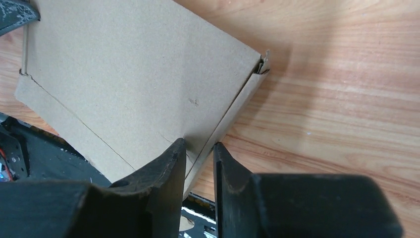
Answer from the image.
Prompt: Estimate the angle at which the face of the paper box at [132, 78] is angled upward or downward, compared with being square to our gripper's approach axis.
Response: 34° upward

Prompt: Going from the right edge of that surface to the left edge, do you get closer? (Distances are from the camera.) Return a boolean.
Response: false

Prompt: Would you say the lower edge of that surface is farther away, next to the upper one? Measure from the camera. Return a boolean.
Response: true

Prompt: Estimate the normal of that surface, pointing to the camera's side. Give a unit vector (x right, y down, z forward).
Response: (-0.44, 0.26, -0.86)

